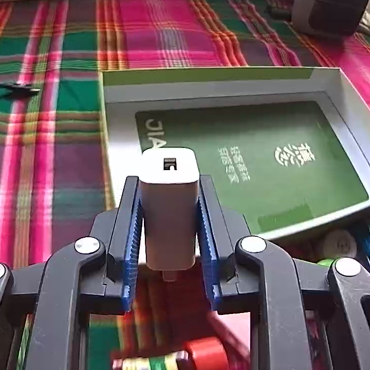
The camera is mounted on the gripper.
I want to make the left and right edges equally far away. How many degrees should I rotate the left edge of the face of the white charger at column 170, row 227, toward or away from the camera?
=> turn it away from the camera by 1°
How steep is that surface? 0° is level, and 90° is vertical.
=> 61°
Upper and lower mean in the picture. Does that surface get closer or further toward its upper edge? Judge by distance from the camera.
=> closer
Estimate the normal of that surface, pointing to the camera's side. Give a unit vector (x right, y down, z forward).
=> [0.06, 0.52, -0.85]
